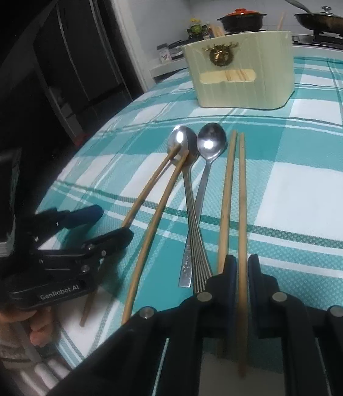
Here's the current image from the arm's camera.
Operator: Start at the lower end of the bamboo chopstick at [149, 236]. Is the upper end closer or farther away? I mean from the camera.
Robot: farther away
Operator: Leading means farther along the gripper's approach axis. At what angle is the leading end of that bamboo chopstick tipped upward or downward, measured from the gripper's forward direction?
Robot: up by 42°
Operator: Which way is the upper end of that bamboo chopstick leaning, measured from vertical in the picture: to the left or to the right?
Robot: right
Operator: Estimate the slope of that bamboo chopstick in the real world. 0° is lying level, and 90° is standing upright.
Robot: 0°
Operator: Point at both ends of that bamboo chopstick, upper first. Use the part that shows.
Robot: [187, 150] and [124, 325]
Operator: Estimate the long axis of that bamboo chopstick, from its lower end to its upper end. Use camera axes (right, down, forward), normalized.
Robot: x=0.34, y=-0.80, z=0.50
